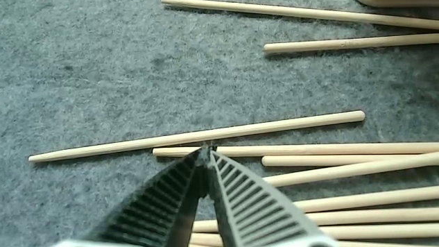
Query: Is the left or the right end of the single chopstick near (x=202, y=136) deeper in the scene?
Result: left
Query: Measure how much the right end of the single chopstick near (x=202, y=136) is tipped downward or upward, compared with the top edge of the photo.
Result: 8° up
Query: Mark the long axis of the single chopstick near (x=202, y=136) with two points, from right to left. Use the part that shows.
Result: (x=364, y=114) and (x=28, y=159)
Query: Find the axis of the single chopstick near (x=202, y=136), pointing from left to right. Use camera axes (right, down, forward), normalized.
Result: x=0.99, y=-0.13, z=-0.08
